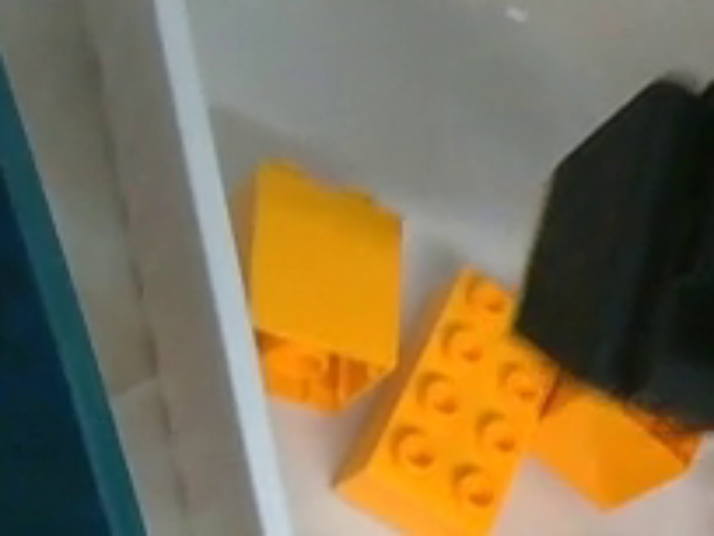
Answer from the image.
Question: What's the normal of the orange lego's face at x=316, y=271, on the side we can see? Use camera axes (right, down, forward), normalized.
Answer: (0.41, -0.40, -0.82)

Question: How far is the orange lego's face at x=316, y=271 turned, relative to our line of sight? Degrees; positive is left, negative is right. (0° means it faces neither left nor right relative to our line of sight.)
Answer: -25

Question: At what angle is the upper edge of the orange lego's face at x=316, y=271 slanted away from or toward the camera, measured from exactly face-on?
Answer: 26° away.

